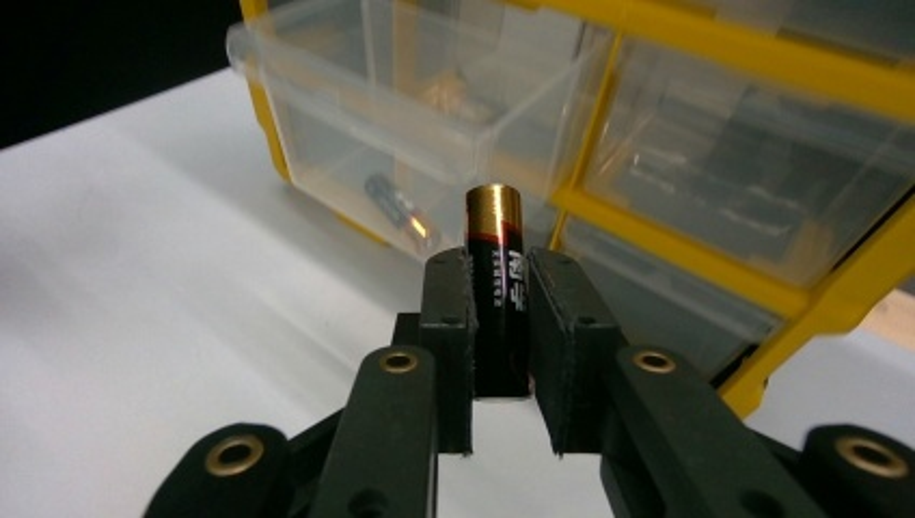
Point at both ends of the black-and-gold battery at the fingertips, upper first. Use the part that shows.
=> (490, 185) and (507, 397)
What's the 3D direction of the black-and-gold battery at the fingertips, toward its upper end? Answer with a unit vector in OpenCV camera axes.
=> x=-0.04, y=-0.92, z=0.39
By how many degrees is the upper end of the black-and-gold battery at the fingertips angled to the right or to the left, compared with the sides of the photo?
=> Left by 5 deg
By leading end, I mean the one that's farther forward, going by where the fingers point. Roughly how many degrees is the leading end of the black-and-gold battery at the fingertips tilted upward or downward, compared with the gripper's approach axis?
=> Up by 49 deg
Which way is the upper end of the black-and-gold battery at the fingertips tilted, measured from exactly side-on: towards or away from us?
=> Away
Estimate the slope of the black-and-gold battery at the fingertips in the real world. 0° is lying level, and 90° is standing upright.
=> 20 deg
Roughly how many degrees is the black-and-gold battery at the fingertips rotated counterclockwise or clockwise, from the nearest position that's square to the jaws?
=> CCW by 3 deg
